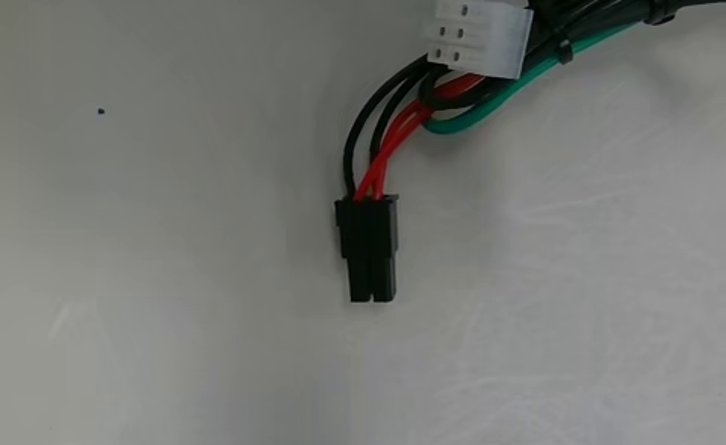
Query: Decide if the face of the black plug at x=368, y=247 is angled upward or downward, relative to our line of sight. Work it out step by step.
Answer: Normal (right, down, forward): x=-0.11, y=0.25, z=-0.96
Result: downward
